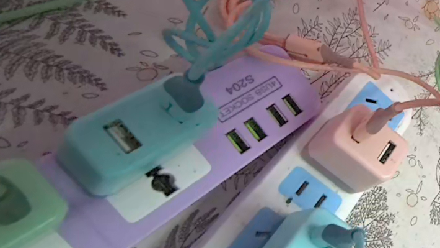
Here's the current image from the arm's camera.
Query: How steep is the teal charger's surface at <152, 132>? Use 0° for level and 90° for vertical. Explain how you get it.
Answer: Normal (right, down, forward): (0.18, -0.14, -0.97)
Up: (0.21, -0.22, -0.95)
Result: 5°.
